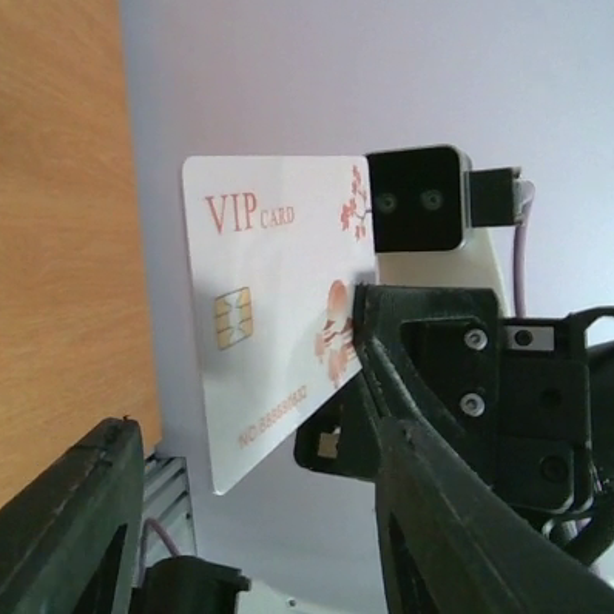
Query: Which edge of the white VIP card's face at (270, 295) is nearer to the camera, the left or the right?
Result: left
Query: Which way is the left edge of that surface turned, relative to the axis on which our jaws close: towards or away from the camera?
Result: towards
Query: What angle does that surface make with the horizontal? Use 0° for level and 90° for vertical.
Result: 16 degrees
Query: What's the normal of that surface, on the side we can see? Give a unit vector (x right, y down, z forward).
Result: [0.91, -0.02, -0.40]
